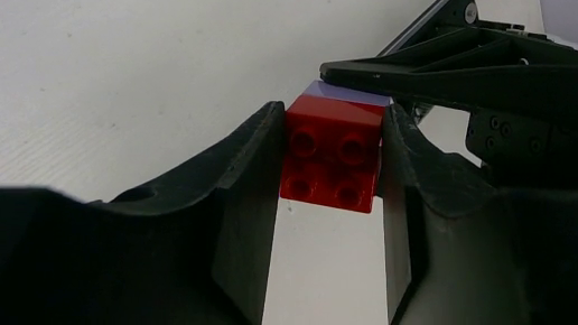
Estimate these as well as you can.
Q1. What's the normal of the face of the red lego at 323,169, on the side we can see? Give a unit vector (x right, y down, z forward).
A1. [-0.24, 0.37, -0.90]

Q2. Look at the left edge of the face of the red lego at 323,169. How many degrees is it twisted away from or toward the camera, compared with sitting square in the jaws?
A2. Away by 7 degrees.

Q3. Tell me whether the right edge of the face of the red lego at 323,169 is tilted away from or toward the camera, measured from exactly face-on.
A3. Toward.

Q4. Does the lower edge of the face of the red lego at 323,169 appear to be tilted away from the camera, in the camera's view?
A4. Yes.

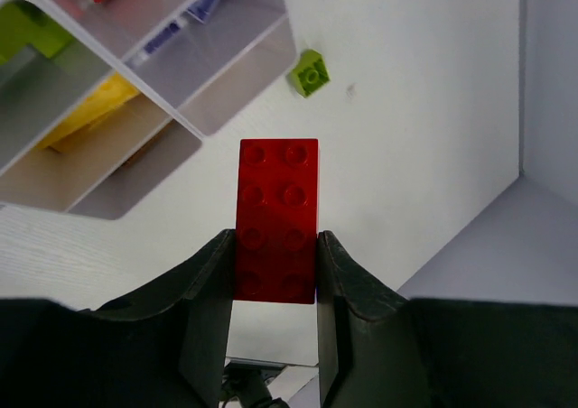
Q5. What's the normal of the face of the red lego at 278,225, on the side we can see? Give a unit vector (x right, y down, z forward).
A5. [-0.01, -0.07, -1.00]

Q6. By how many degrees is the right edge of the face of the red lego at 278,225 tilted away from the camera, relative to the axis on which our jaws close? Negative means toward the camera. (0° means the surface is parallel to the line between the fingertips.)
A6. -1

